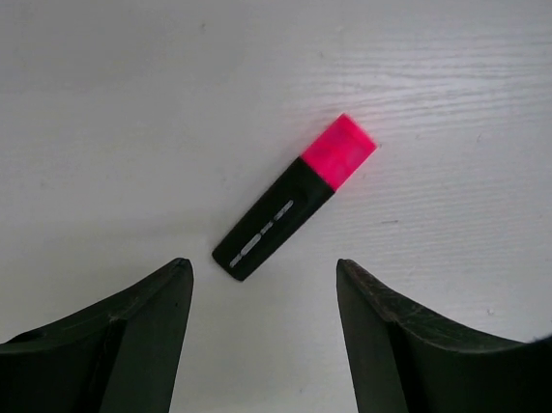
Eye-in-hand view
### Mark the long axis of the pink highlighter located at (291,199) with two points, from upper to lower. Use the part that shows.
(360,127) and (225,269)

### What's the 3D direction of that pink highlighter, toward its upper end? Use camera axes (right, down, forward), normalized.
(0.68, -0.72, -0.13)

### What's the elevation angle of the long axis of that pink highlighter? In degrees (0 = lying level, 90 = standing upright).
3 deg.

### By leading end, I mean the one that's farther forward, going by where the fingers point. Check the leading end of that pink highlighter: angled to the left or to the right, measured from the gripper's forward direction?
Right.

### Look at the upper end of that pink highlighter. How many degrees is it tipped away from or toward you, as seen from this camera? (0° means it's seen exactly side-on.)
Toward by 5 deg.

